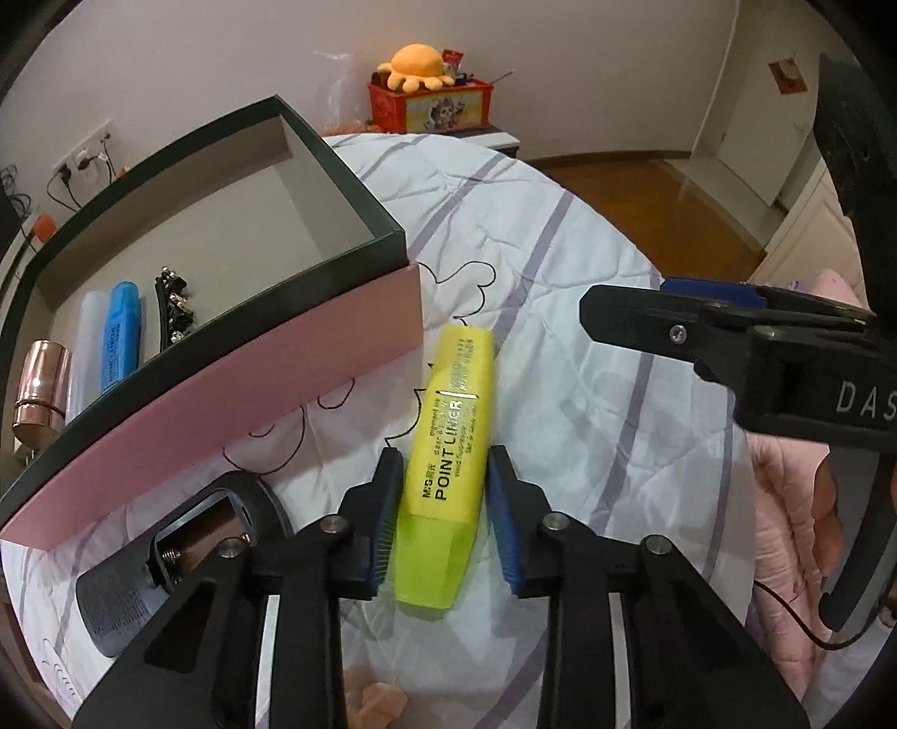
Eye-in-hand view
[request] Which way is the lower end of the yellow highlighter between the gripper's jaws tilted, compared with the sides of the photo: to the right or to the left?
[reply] Left.
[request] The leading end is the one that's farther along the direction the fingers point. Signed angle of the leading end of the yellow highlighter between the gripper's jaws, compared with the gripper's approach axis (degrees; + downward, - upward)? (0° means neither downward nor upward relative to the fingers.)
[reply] -46
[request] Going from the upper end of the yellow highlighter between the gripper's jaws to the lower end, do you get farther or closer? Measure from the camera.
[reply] Closer.
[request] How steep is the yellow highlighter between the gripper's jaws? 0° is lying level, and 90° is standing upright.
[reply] 1 degree.
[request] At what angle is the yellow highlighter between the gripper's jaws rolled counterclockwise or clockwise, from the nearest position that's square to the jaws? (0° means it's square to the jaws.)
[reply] CW by 13 degrees.
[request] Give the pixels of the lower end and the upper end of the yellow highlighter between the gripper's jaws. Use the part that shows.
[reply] (421, 606) and (467, 325)
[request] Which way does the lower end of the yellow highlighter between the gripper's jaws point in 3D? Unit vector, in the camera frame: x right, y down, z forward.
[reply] x=-0.15, y=0.86, z=-0.50
